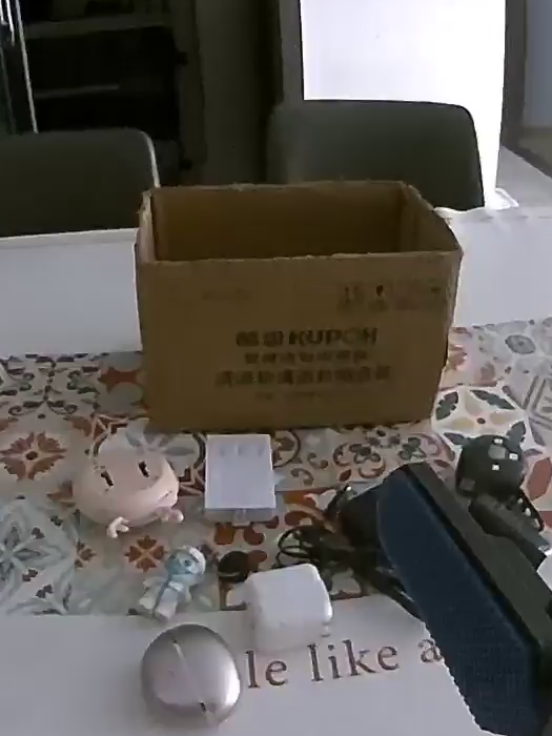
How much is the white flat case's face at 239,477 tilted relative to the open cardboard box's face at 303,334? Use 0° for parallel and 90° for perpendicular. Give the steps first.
Normal (right, down, forward): (0.06, -0.81, -0.58)
Other normal: (0.08, 0.59, -0.80)
Result: 90°
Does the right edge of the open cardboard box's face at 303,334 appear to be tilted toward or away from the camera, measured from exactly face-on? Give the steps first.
Normal (right, down, forward): (0.08, 0.59, -0.80)
Result: Away
